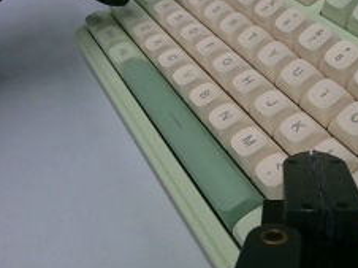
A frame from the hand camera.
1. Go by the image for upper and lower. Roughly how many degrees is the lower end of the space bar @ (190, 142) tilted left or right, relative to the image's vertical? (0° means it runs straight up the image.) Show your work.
Ends: lower (249, 215); upper (126, 61)
Result: right by 38 degrees
